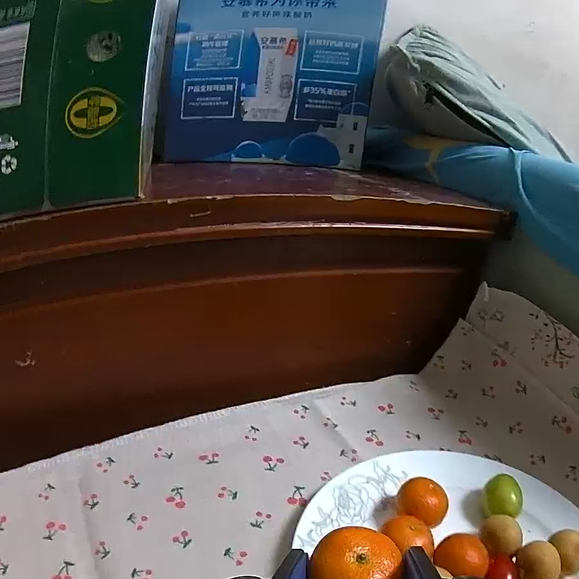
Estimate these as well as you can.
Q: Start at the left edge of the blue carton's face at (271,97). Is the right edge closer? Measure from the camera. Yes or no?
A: yes
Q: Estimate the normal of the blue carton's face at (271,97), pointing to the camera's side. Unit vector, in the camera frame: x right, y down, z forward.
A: (-0.11, 0.33, -0.94)
